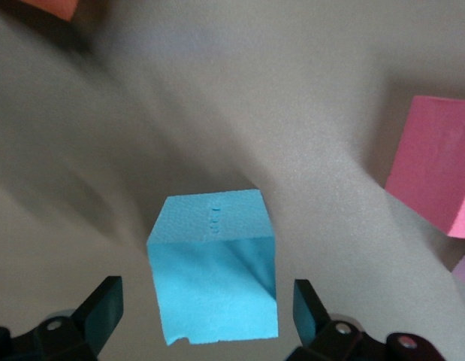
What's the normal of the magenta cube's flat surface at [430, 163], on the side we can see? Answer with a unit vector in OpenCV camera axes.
x=-0.99, y=-0.11, z=-0.06
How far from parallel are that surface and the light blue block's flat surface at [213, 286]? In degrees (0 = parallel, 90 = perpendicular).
89°
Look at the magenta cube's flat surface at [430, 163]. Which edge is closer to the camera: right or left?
Right
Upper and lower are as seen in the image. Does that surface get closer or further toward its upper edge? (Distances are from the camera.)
Further
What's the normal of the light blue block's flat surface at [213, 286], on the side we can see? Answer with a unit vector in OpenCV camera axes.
x=0.04, y=0.28, z=-0.96
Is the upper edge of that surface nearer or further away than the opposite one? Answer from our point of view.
Nearer
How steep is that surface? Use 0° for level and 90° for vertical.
2°
